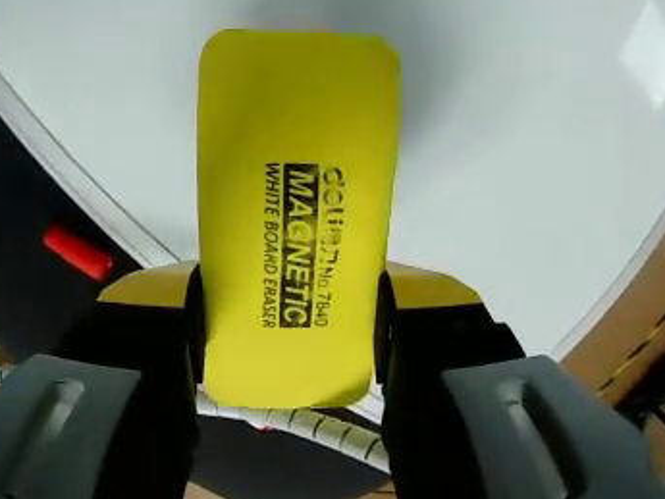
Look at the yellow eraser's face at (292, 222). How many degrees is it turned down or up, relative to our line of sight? Down by 15°
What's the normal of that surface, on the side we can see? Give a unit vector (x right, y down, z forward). [0.13, 0.33, -0.94]
